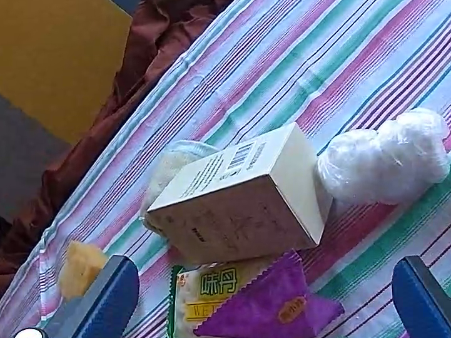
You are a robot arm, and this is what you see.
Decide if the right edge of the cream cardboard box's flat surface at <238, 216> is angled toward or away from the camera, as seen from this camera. toward
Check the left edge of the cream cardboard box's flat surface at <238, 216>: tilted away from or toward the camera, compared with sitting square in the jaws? away
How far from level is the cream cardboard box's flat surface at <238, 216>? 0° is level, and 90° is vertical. 61°
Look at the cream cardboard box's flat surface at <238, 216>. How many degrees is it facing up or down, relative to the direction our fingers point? down by 20°
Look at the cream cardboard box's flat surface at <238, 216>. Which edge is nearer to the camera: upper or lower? upper
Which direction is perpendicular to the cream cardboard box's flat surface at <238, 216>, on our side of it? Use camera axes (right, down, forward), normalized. (-0.41, 0.56, -0.72)
